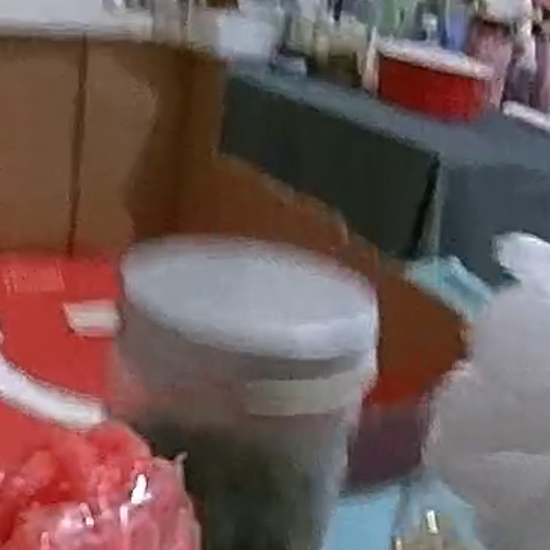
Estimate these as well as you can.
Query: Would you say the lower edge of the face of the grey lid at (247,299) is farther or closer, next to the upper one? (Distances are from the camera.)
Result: Closer
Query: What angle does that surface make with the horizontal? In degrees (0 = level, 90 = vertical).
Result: 1 degree
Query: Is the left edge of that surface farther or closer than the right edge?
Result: Closer
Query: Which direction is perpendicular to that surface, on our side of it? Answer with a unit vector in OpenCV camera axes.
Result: x=0.16, y=-0.93, z=-0.34
